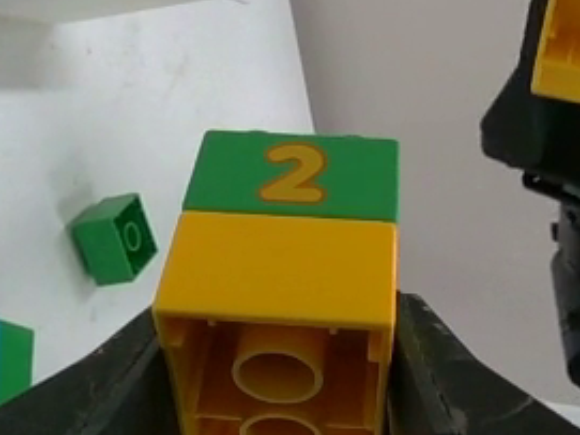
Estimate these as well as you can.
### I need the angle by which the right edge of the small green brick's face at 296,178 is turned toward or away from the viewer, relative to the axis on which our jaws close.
away by 2°

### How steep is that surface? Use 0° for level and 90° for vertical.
72°

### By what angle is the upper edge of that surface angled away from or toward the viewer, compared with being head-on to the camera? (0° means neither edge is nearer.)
away by 51°

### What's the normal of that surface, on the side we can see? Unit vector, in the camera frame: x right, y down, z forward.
[-0.01, -0.75, -0.66]

